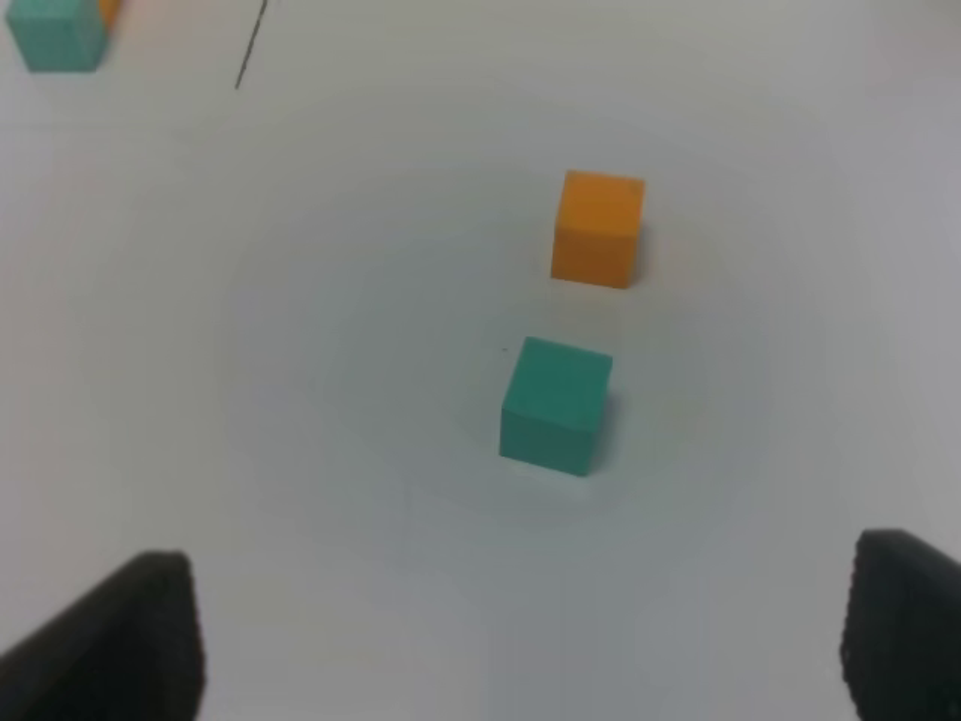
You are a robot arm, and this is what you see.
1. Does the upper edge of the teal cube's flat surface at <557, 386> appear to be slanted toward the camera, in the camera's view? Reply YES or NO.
NO
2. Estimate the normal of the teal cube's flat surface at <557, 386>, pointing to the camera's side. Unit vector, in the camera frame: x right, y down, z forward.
(-0.01, -0.56, -0.83)
